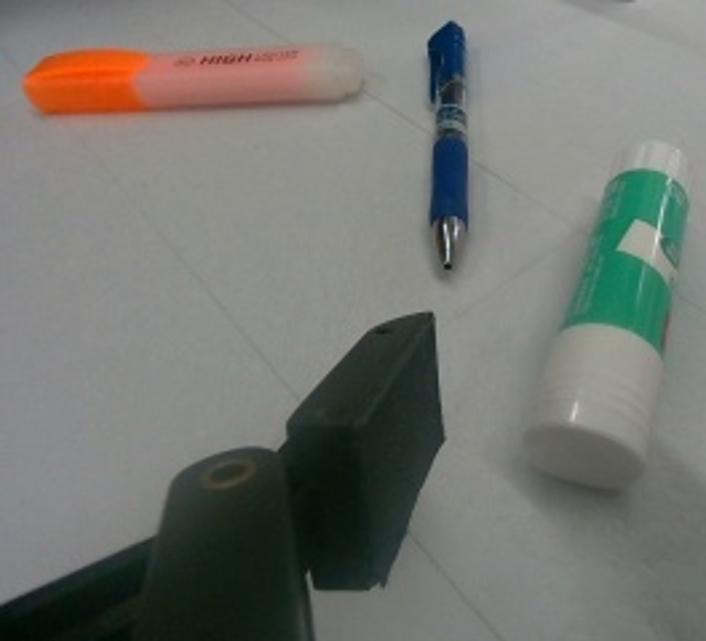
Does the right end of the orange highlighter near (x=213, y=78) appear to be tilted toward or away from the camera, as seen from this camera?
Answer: toward the camera
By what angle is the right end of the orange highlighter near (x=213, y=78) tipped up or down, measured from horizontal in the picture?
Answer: up by 2 deg
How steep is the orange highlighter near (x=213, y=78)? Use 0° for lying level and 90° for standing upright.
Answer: 1 deg
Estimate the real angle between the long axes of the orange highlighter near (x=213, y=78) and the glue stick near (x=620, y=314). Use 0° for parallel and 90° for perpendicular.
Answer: 72 deg
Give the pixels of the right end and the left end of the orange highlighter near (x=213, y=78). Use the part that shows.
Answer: (x=363, y=71) and (x=22, y=85)
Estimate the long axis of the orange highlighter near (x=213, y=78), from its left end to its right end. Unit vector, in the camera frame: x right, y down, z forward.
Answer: x=0.95, y=-0.06, z=-0.30
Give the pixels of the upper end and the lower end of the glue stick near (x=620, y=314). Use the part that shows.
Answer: (x=662, y=143) and (x=578, y=483)
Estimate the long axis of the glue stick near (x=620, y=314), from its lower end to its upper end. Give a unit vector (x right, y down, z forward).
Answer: x=0.44, y=-0.76, z=0.49
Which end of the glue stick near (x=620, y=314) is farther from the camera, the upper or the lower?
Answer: the upper end
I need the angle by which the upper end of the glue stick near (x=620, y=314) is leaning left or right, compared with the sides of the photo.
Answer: right by 14 deg
